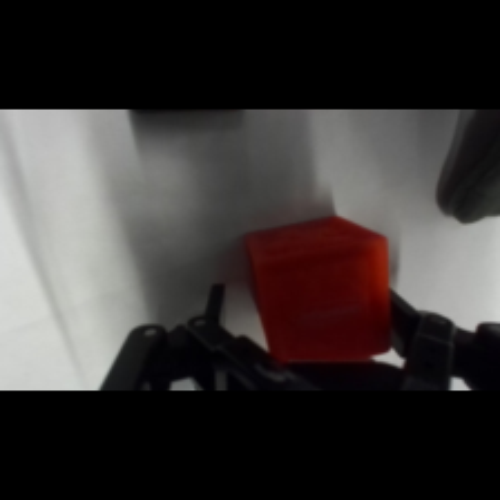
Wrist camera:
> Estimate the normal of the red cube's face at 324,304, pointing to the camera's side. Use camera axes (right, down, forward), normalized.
(0.06, 0.26, -0.96)
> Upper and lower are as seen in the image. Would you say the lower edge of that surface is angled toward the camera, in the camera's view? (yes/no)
no
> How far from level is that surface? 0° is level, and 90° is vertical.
1 deg
